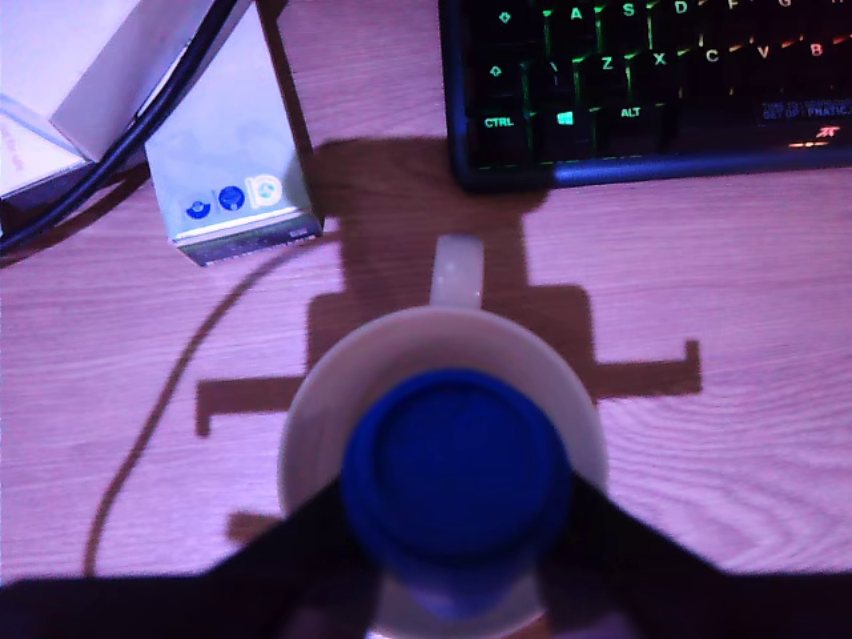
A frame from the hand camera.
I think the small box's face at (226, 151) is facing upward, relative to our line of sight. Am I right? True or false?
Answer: True
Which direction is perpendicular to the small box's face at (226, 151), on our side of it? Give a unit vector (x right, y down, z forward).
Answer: x=0.05, y=-0.17, z=-0.98
